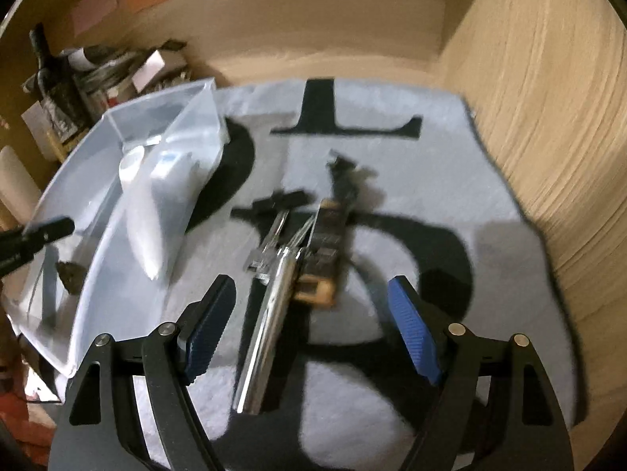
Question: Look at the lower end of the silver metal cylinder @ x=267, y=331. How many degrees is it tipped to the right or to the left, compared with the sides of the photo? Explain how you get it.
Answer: Ends: lower x=243, y=414; upper x=292, y=246
Result: 16 degrees to the left

